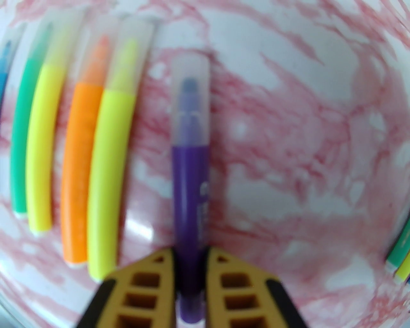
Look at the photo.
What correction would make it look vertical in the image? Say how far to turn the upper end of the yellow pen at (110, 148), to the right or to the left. turn it to the left by 8 deg
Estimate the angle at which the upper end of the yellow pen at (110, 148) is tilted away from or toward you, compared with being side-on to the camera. toward me by 5 deg
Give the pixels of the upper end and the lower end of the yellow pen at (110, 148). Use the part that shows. (141, 18) and (103, 281)
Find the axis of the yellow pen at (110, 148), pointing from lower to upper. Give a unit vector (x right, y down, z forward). [0.17, -0.98, -0.06]
